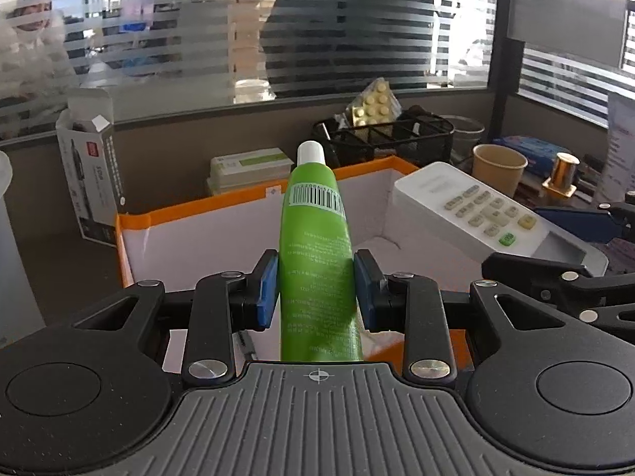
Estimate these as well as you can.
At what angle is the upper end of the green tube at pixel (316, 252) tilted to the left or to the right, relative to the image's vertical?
Left by 3 degrees
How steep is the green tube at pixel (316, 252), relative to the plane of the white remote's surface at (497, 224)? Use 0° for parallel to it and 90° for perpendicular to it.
2 degrees
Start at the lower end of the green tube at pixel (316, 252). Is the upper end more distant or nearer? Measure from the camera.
More distant
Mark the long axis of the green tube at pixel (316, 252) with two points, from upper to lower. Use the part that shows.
(310, 141) and (321, 362)
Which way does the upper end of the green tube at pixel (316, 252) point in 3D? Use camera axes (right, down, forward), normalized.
(-0.04, -0.75, 0.66)
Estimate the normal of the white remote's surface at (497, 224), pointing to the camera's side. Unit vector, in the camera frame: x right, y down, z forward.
(0.02, -0.69, -0.73)
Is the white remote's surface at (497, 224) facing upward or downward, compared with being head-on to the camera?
Up
